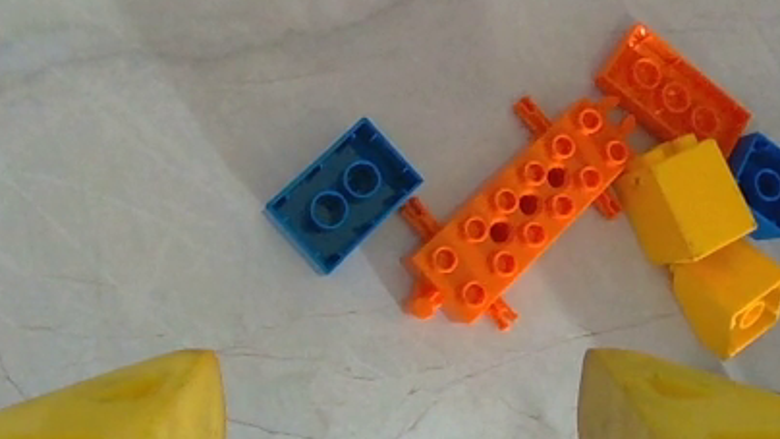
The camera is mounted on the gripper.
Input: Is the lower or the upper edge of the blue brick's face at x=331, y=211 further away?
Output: The upper edge
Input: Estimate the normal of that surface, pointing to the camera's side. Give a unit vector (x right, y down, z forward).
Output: x=0.13, y=-0.16, z=-0.98
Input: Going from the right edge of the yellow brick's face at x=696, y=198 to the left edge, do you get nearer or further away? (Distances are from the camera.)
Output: Nearer
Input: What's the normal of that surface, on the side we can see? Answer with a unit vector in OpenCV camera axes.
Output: x=0.23, y=-0.11, z=-0.97
